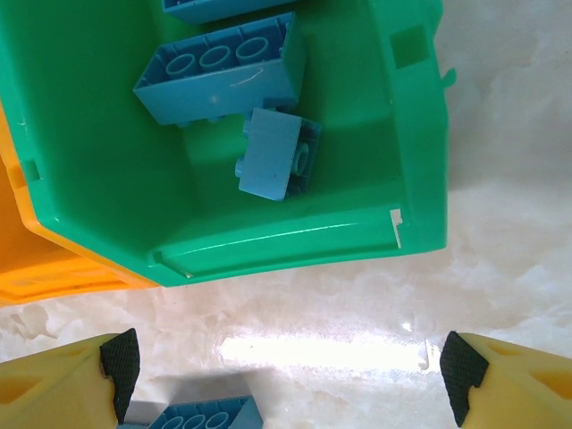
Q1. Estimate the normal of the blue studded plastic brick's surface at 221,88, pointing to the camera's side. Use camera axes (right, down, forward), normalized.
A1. [-0.15, 0.83, -0.53]

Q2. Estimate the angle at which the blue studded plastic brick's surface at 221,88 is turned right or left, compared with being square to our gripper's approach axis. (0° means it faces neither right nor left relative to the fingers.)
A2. left by 10°

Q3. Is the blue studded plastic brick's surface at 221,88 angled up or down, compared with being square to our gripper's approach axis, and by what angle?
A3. down by 32°

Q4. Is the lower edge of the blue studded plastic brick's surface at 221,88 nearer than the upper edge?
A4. no

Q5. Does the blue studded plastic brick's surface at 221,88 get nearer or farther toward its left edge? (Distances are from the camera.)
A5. farther

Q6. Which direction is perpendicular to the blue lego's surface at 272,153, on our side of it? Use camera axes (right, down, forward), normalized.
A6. [-0.32, 0.17, -0.93]

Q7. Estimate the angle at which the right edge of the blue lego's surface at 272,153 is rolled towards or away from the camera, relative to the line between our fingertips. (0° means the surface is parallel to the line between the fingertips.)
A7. towards by 19°

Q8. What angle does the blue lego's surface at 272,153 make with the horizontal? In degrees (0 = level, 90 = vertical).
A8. 1°

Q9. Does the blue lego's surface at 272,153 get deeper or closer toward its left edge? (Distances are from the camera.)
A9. deeper

